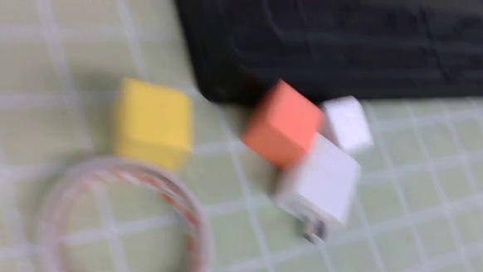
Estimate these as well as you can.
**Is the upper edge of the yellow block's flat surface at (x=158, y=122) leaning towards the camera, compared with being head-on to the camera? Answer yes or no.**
no

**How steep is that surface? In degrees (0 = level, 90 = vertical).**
3°

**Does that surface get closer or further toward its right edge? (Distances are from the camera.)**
further

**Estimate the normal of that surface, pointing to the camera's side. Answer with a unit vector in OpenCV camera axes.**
(0.40, -0.38, -0.83)

